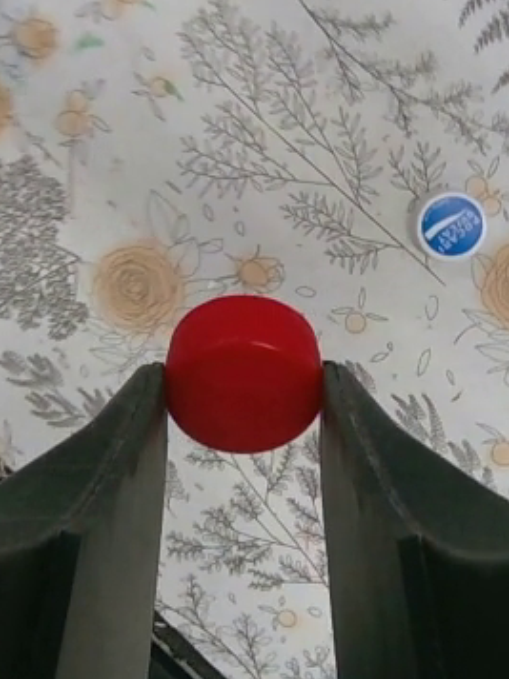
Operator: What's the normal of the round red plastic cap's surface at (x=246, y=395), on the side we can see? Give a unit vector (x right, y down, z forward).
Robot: [0.02, 0.57, -0.82]
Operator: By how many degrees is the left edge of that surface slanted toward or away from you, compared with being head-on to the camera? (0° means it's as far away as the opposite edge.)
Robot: Toward by 1 degree.
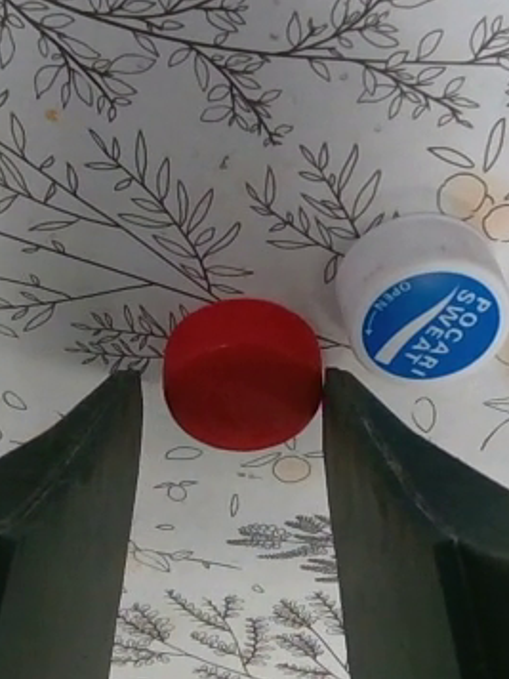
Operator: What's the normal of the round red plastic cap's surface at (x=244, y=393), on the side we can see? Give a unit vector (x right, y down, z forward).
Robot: [0.09, 0.47, -0.88]
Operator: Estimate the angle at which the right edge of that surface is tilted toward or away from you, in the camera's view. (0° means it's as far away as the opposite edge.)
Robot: Away by 5 degrees.
